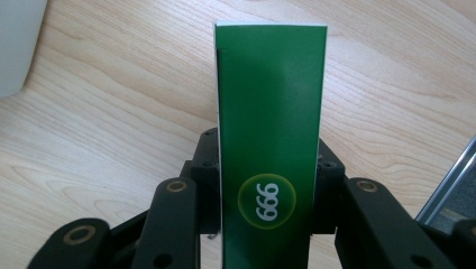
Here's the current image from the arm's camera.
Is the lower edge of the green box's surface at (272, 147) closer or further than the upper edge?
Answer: Further.
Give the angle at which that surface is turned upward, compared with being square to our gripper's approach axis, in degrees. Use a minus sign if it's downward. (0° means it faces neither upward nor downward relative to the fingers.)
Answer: 3
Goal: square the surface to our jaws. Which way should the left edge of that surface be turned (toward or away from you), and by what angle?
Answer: 0°.
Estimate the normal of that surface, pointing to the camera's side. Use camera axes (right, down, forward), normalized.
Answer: (0.00, 0.26, -0.96)
